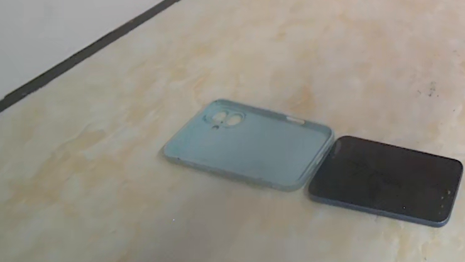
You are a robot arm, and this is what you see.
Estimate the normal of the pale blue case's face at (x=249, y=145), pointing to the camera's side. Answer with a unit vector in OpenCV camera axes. [-0.21, -0.69, -0.69]
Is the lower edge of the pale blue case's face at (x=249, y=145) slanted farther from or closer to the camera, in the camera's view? Closer to the camera
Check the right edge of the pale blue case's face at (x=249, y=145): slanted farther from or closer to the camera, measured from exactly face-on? Closer to the camera
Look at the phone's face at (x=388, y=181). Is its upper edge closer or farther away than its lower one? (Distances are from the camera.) Farther away
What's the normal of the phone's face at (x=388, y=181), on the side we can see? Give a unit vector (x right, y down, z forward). [-0.20, -0.68, -0.70]
